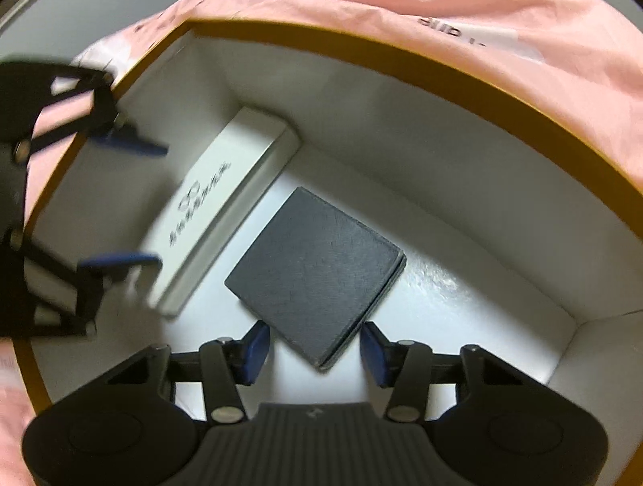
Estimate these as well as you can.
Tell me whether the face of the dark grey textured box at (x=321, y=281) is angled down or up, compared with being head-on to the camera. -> Up.
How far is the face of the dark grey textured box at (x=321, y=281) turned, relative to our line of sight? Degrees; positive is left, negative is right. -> 14
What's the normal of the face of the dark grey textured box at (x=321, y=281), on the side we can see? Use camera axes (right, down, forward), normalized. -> (-0.24, -0.30, -0.92)
